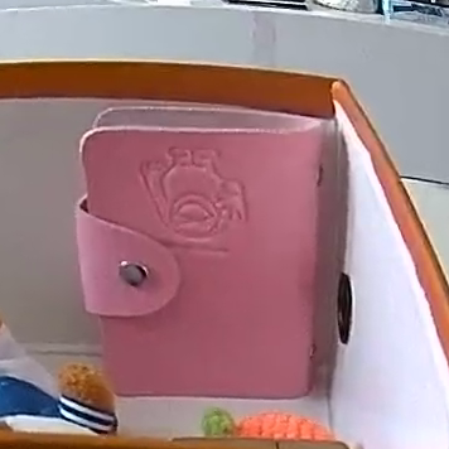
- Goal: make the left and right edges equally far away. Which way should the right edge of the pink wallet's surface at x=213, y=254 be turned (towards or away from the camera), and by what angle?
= turn it towards the camera by 6°
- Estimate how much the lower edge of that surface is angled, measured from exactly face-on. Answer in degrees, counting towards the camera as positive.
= -24
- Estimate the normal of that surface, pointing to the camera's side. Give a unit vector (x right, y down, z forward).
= (0.10, 0.38, -0.92)
